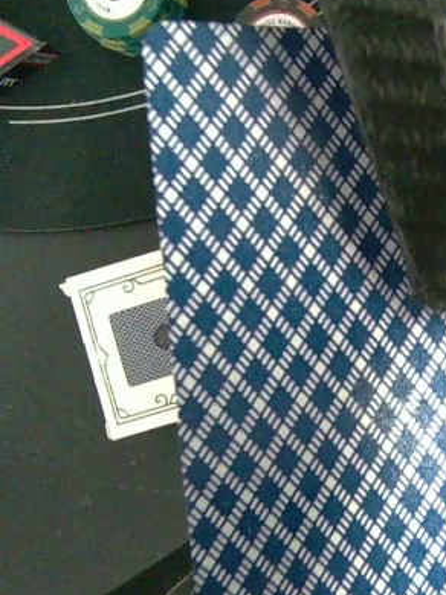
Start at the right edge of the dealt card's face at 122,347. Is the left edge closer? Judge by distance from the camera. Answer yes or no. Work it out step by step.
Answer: Normal (right, down, forward): [-0.47, -0.01, -0.88]
Result: no
